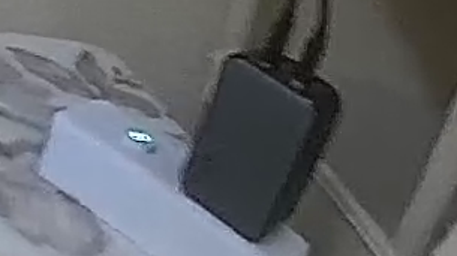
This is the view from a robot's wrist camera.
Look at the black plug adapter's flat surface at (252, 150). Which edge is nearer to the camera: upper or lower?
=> upper
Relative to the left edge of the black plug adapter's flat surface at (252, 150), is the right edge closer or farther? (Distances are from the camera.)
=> closer
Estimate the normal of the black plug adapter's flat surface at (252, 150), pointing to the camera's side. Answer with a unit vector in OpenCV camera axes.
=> [-0.34, 0.25, -0.91]
